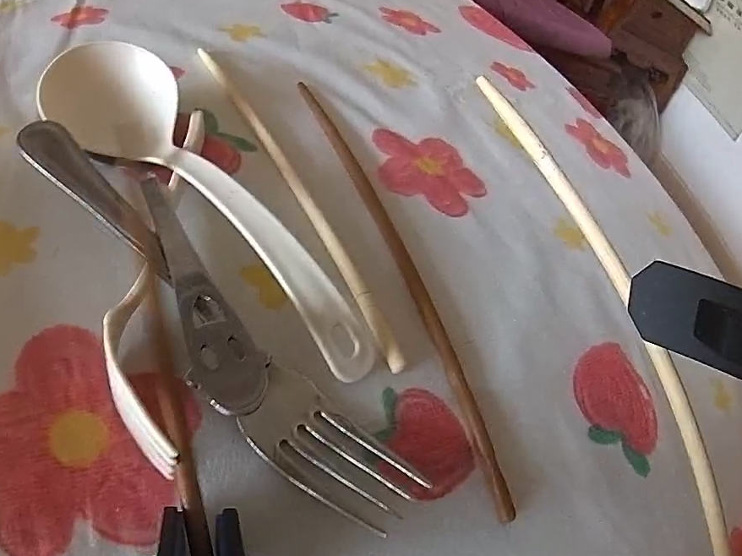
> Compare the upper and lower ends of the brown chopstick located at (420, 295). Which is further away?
Upper
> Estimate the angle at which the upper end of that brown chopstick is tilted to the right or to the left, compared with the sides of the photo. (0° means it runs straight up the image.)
25 degrees left
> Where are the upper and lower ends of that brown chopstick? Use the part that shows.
(299, 83) and (508, 523)
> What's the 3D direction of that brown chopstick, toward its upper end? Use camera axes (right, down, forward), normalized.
x=-0.36, y=-0.79, z=0.49
